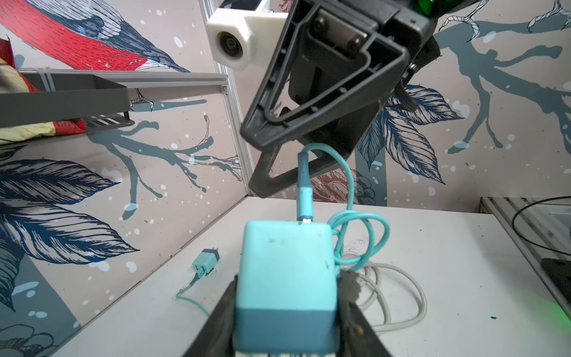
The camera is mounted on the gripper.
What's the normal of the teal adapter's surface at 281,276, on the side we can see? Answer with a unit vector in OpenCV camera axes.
x=0.00, y=-0.47, z=-0.88
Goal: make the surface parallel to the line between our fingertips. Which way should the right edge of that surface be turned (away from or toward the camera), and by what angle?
turn it 1° away from the camera
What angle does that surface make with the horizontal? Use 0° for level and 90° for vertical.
43°
